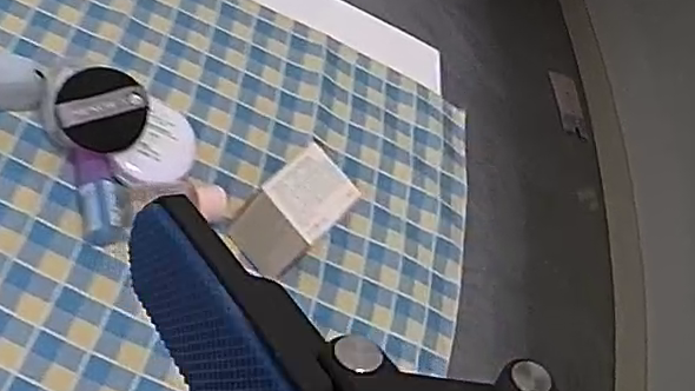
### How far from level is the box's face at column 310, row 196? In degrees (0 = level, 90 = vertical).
4 degrees

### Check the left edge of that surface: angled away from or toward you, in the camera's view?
toward me

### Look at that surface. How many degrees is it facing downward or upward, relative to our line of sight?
upward by 31 degrees

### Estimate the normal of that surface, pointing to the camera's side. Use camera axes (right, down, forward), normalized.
x=0.49, y=-0.46, z=-0.74

